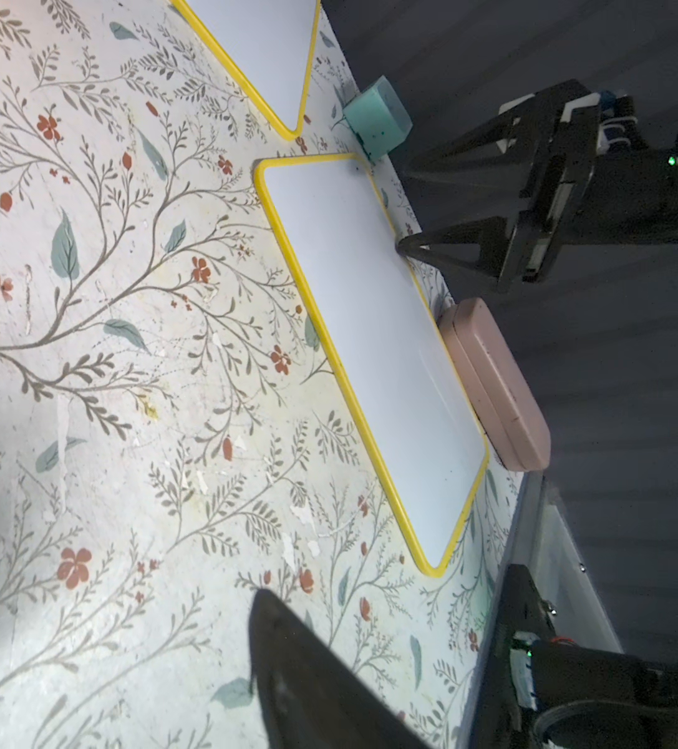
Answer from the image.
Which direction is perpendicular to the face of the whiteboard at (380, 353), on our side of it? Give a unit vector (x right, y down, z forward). (0.88, -0.26, -0.40)
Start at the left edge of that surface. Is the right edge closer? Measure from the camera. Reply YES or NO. NO
